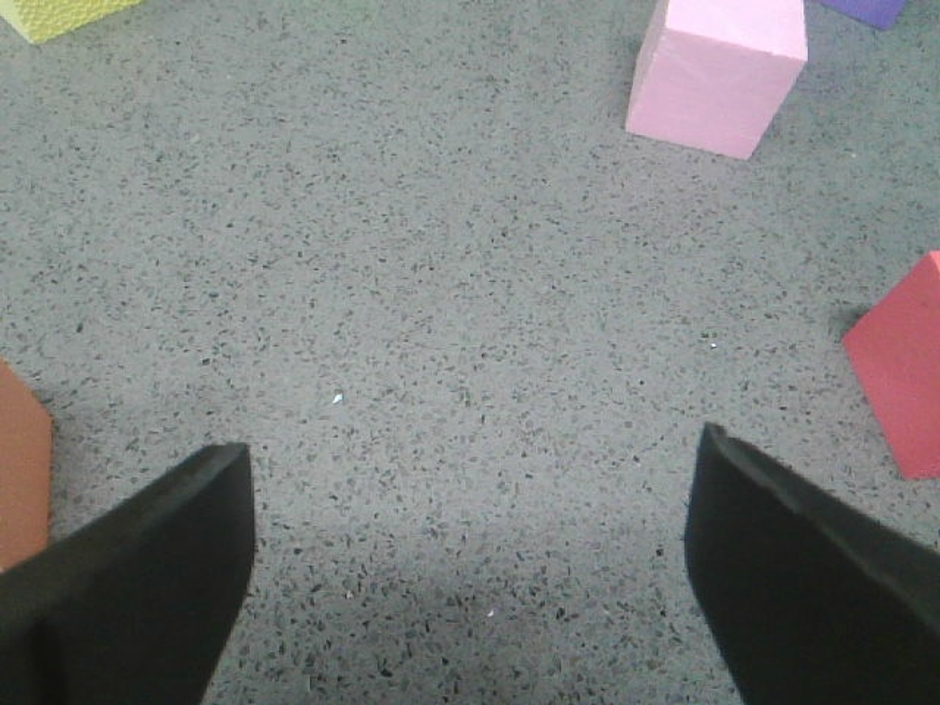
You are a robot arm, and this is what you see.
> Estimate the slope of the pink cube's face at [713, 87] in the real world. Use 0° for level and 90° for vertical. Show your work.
Normal (right, down, forward): x=-0.24, y=0.83, z=-0.51
Up: x=0.10, y=-0.51, z=-0.85
Result: 90°
